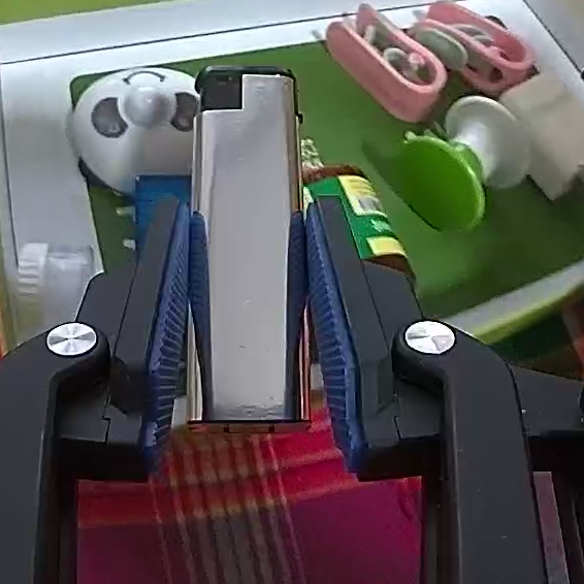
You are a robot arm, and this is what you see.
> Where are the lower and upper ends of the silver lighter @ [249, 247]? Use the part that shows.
[246, 425] and [251, 67]
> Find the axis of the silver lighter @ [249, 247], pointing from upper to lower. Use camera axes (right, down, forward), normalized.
x=0.01, y=0.98, z=-0.18
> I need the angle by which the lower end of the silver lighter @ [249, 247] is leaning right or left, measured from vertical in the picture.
1 degree left
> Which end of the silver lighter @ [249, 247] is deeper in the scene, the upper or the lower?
the upper end
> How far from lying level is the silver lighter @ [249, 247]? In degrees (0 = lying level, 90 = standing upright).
13 degrees
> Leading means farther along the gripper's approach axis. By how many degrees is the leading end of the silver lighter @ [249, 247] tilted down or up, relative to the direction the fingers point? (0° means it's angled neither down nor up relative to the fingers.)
43 degrees up
